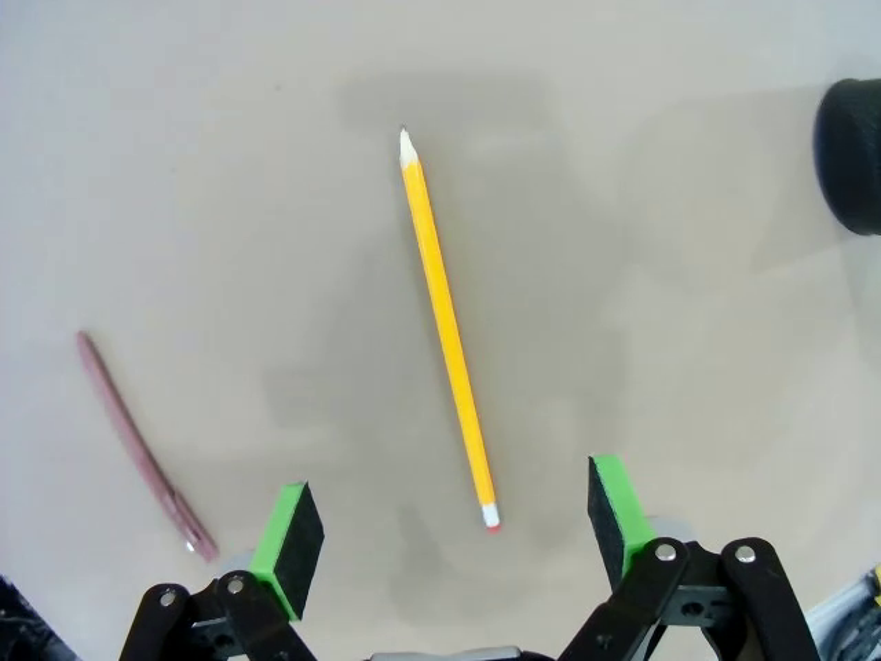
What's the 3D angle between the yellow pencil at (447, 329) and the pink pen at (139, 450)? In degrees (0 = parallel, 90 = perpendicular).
8 deg
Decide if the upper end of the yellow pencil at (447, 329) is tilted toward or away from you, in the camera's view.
toward
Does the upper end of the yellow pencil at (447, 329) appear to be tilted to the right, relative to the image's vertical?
no
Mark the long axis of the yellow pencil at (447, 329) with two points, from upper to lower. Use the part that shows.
(400, 129) and (493, 529)
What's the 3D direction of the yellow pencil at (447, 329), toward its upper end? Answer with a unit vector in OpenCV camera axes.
[-0.22, -0.93, -0.29]
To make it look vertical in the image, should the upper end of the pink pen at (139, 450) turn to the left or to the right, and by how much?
turn it right by 31 deg
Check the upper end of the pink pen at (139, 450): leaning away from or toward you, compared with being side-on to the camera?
toward
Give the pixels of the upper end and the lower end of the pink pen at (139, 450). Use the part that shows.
(77, 332) and (212, 560)
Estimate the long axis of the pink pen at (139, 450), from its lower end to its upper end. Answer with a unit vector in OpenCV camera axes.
[-0.35, -0.90, -0.27]
